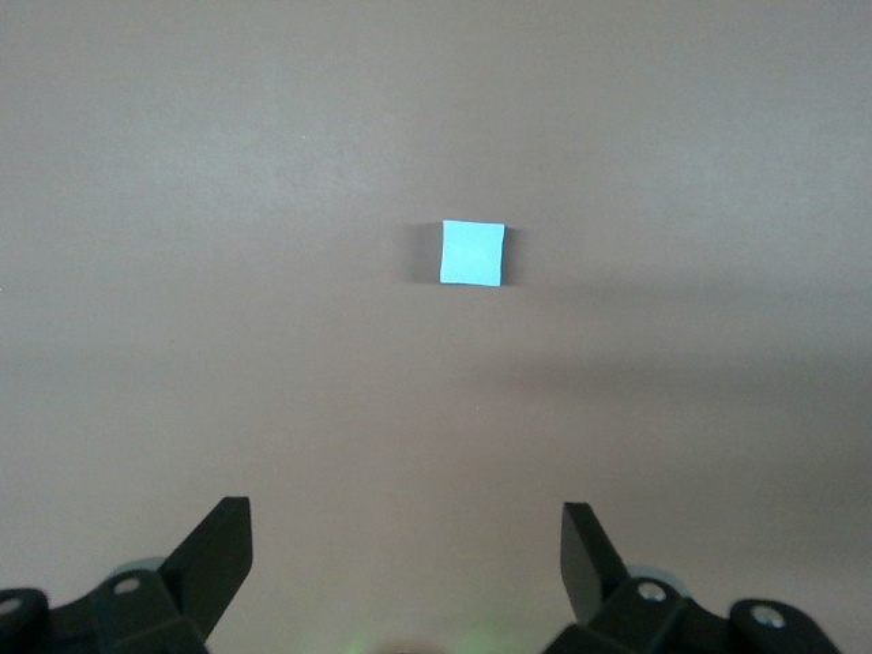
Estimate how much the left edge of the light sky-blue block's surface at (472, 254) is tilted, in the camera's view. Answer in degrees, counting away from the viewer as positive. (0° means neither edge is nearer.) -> -5
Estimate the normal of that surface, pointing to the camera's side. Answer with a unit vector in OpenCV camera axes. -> (0.02, 0.15, -0.99)
